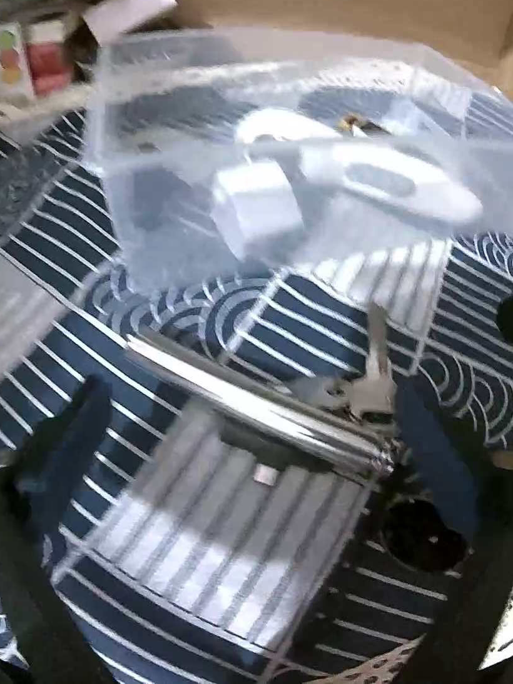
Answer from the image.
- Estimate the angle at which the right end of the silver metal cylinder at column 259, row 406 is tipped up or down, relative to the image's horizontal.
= down by 26 degrees
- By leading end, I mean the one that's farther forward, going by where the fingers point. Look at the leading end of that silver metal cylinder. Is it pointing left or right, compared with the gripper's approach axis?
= left
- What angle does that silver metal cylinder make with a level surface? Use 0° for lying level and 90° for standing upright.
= 2 degrees
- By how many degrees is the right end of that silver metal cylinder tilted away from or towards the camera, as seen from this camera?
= towards the camera by 8 degrees
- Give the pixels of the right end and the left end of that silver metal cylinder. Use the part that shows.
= column 394, row 465 and column 128, row 336
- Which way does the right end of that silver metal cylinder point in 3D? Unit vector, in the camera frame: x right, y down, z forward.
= [0.89, 0.42, -0.19]
